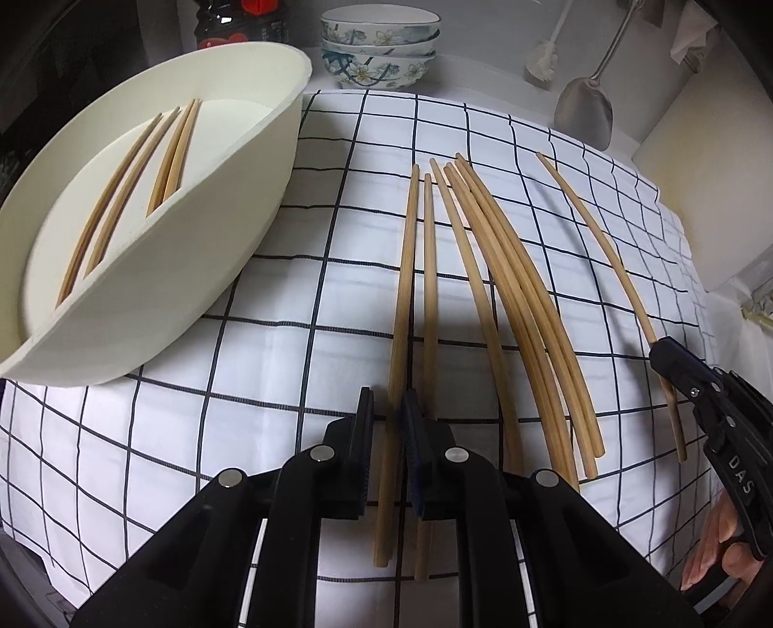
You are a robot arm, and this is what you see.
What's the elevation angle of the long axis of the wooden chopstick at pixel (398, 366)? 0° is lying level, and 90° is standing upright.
0°
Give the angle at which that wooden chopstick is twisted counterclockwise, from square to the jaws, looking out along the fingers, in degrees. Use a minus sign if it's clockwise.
-7
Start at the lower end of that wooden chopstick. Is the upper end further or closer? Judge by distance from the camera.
Further
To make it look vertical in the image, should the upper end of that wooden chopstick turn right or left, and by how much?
Turn it left by 5°
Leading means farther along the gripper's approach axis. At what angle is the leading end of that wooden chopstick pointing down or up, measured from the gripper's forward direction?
Up by 51°
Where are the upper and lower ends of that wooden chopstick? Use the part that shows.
(414, 164) and (377, 566)
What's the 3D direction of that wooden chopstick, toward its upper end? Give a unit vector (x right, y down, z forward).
(0.10, -0.90, 0.43)
